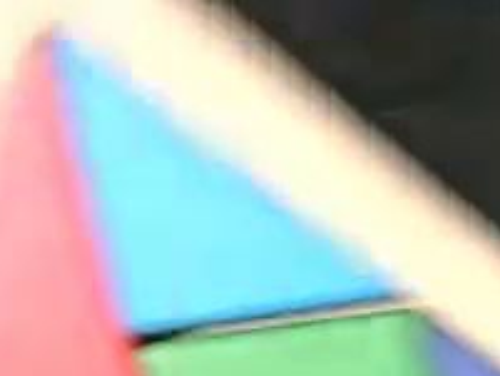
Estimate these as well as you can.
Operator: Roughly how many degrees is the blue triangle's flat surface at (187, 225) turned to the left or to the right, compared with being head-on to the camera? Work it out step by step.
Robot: Normal (right, down, forward): x=-0.26, y=-0.02, z=-0.97
Result: To the left by 18°
